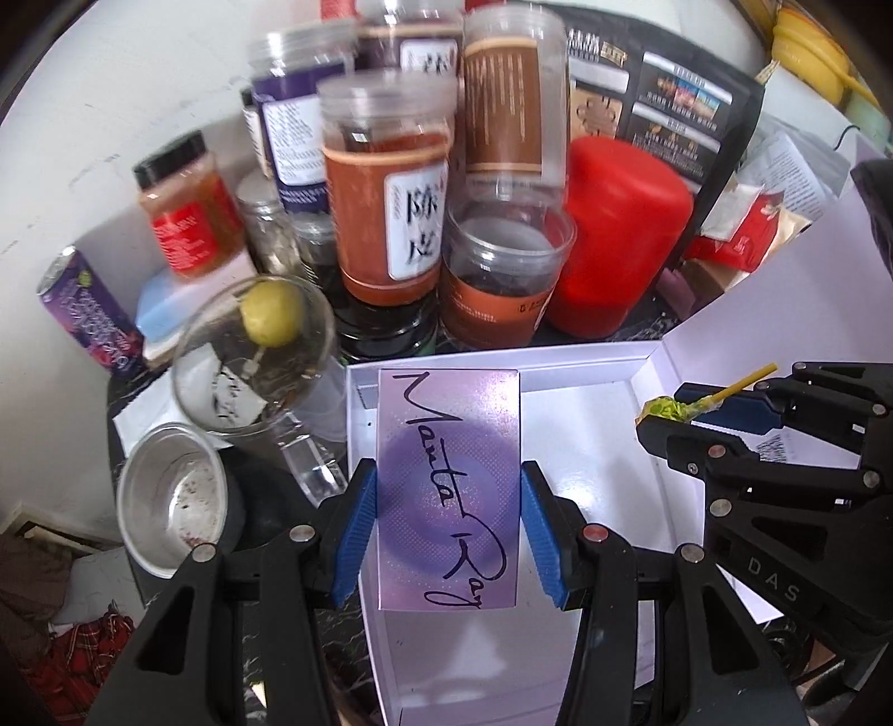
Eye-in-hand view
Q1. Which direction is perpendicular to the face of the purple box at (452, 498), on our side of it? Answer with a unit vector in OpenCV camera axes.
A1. x=0.03, y=-0.25, z=-0.97

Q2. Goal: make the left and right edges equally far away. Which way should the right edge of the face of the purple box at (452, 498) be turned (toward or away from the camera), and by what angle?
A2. turn it toward the camera by 3 degrees

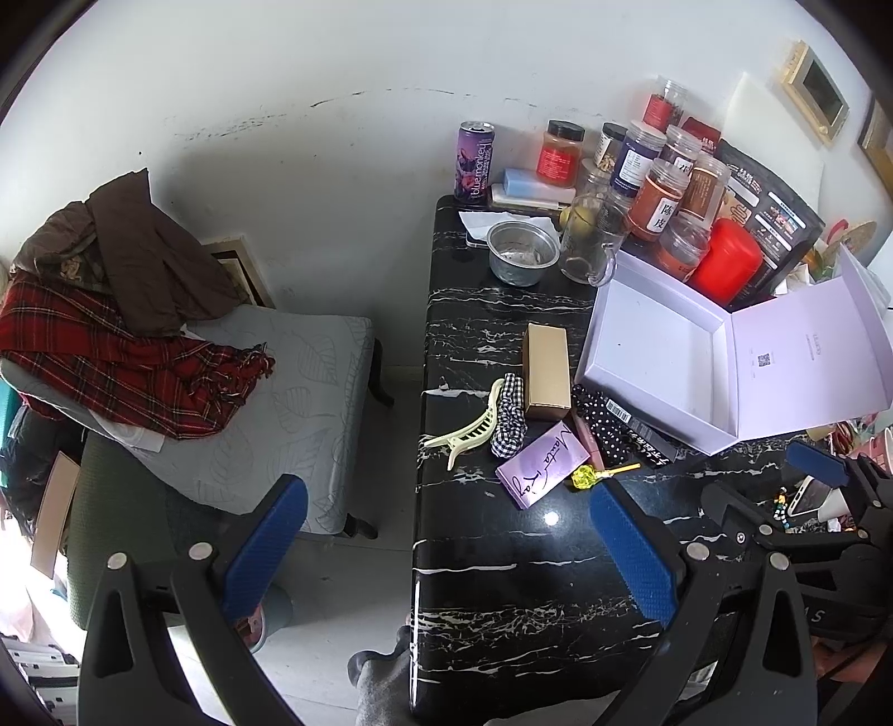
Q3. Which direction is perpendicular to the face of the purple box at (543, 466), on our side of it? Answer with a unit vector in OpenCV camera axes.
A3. x=0.07, y=-0.49, z=-0.87

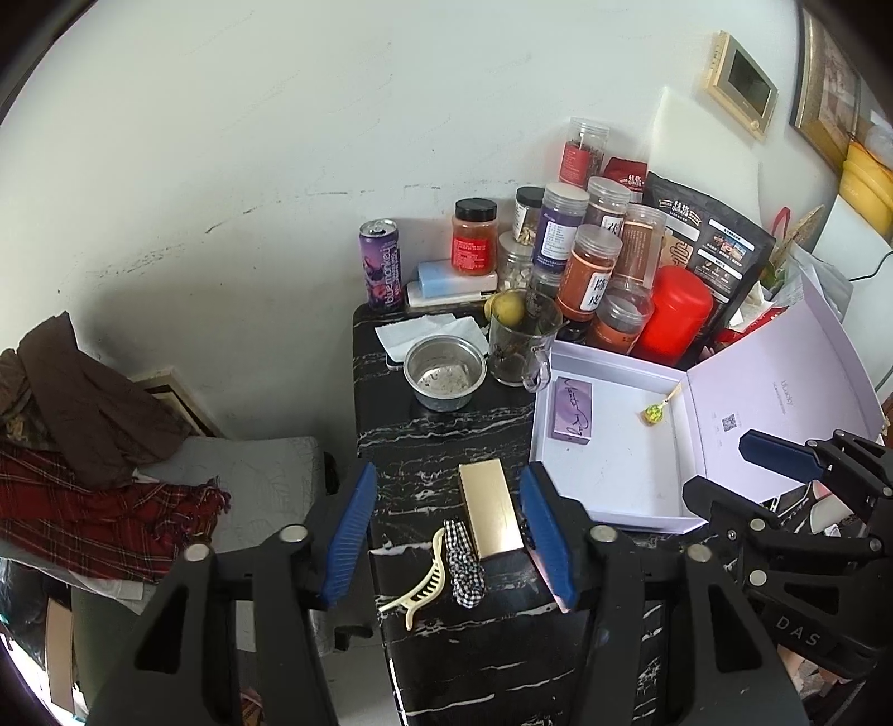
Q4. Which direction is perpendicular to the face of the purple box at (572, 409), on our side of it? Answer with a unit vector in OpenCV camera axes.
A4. x=0.03, y=-0.64, z=-0.77

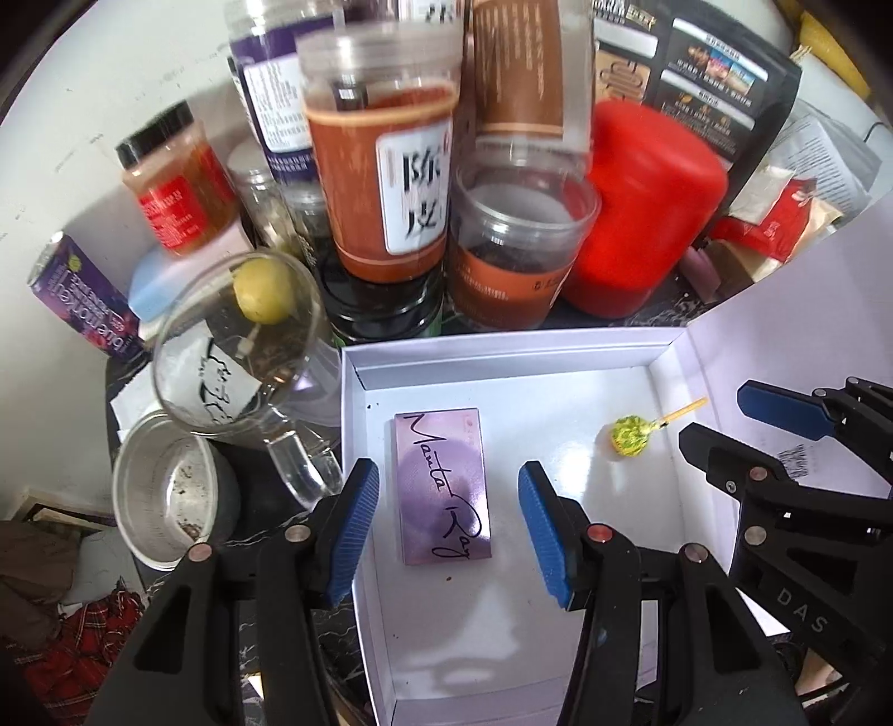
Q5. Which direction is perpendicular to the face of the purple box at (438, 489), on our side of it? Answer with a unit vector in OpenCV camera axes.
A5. x=0.01, y=-0.41, z=-0.91

